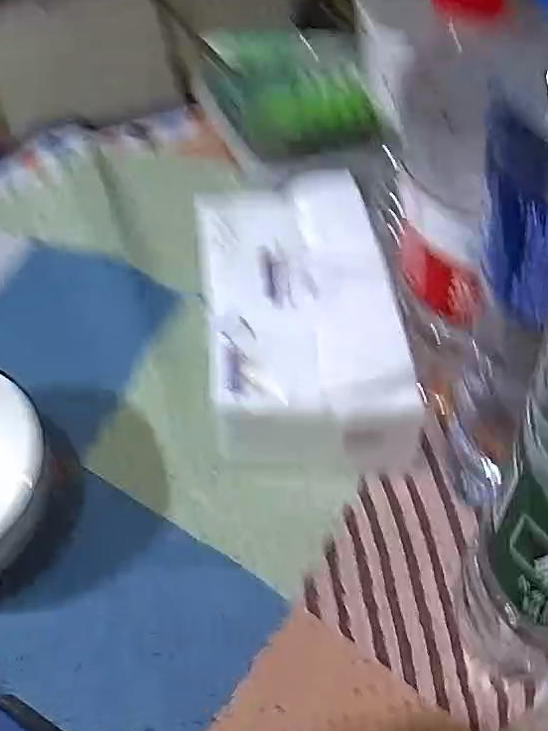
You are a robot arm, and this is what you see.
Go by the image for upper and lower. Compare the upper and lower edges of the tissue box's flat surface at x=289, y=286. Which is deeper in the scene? Upper
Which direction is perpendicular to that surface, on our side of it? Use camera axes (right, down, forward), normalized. [-0.15, -0.64, -0.75]
